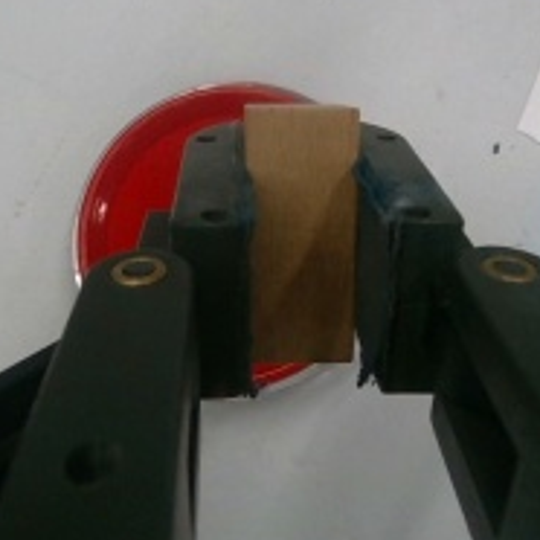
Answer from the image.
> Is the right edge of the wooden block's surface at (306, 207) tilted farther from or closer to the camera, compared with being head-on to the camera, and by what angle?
farther from the camera by 5°
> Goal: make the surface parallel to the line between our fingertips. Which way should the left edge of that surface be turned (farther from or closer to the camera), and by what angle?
turn it farther from the camera by 1°
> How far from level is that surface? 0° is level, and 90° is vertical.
25°
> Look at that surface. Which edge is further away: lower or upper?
the lower edge
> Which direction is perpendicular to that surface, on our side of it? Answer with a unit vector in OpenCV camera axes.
[0.03, 0.27, -0.96]
